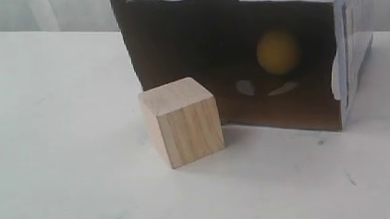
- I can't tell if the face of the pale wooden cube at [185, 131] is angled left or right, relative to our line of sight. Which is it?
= right
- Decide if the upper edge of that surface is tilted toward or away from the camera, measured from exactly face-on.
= toward the camera
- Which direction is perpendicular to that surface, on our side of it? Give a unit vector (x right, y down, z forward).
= x=0.39, y=0.35, z=-0.85
